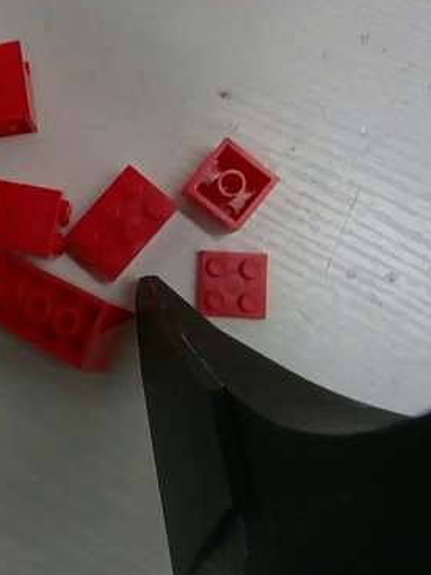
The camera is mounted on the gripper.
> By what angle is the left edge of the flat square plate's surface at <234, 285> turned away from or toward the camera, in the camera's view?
toward by 9°
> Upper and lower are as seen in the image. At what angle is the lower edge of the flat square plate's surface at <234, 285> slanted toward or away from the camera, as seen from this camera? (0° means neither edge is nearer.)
away by 1°
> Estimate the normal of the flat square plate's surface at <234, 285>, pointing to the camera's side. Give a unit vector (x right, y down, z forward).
(0.13, 0.02, -0.99)
